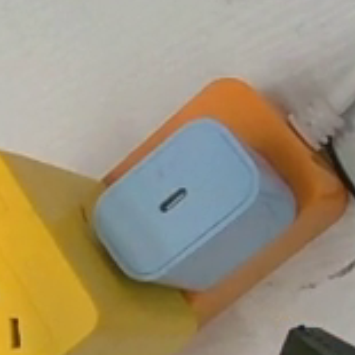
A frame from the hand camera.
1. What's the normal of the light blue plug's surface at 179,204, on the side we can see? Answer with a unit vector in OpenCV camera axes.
x=-0.31, y=-0.17, z=-0.93
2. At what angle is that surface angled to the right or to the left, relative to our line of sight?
18 deg left
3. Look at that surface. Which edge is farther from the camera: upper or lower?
upper
